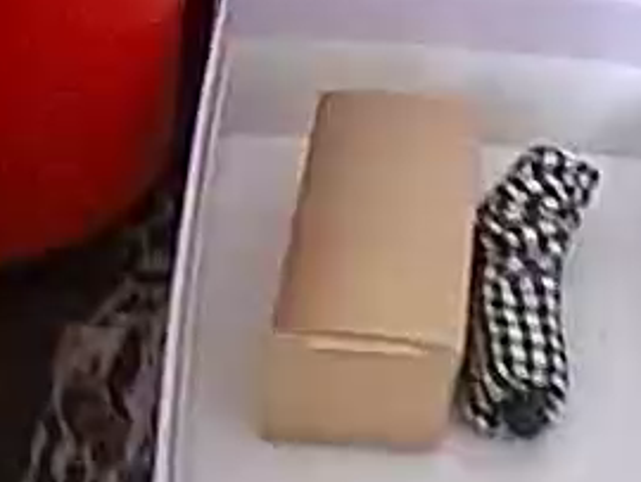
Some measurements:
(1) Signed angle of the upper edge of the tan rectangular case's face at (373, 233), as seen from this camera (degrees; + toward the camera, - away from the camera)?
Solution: -48
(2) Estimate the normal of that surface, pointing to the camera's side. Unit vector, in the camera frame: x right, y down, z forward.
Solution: (0.10, -0.74, -0.67)
